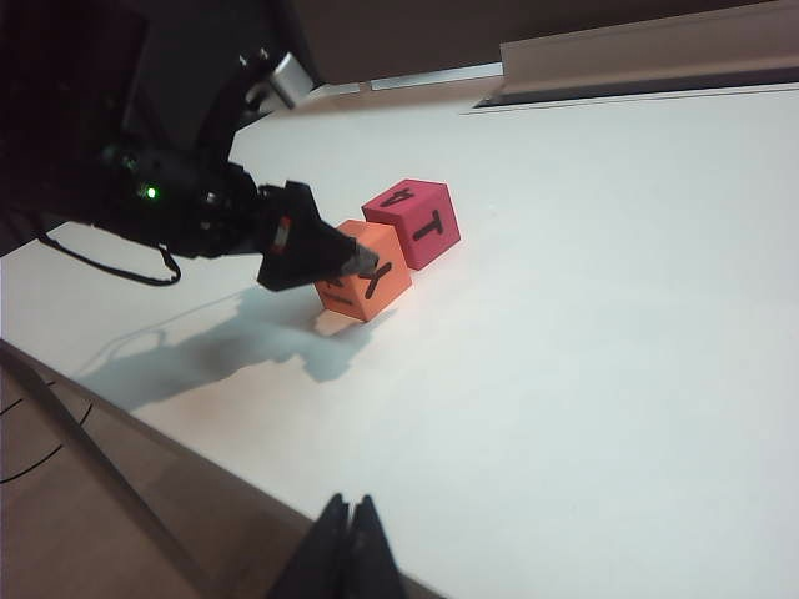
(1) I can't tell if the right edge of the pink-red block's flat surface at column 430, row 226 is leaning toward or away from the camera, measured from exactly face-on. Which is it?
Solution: Away
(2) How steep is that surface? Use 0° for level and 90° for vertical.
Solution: 89 deg
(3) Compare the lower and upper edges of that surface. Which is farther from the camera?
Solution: Lower
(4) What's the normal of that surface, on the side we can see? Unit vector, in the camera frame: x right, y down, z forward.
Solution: (0.65, 0.21, -0.73)
